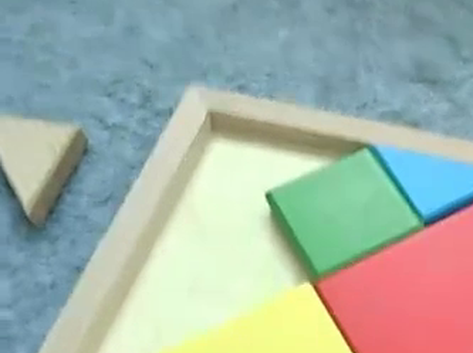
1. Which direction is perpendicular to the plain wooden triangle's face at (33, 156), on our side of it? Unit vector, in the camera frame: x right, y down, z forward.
x=-0.20, y=-0.61, z=-0.77
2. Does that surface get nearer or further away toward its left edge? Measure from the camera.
Further away.
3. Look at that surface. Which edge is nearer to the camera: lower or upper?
Lower.
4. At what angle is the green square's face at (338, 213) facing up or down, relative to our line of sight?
Up by 35°.
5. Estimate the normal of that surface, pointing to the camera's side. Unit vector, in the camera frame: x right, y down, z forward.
x=-0.22, y=-0.61, z=-0.76
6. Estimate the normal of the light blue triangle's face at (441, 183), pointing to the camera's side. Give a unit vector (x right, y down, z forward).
x=-0.20, y=-0.63, z=-0.75
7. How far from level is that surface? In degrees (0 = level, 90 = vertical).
2°.
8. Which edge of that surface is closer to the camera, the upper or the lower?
Lower.
